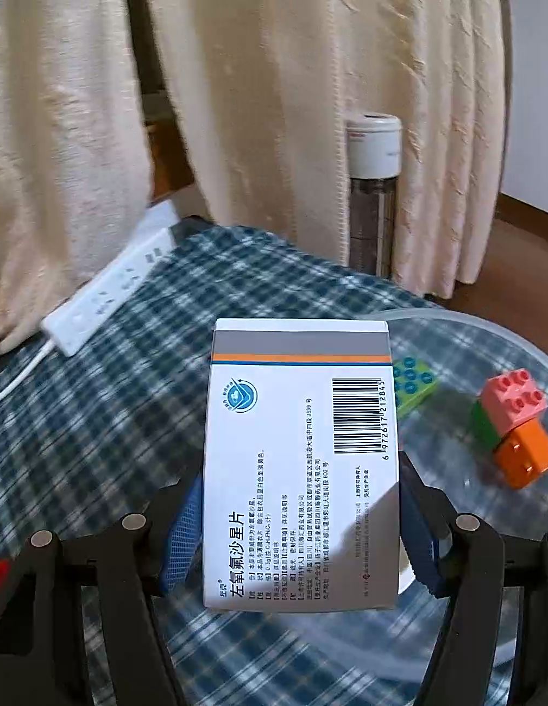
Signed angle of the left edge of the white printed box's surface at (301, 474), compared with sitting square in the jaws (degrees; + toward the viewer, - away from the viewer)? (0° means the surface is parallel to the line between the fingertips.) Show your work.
Normal (right, down, forward): [-0.01, -0.40, -0.91]
Line between the fingertips: [1.00, 0.01, -0.06]
Result: 3
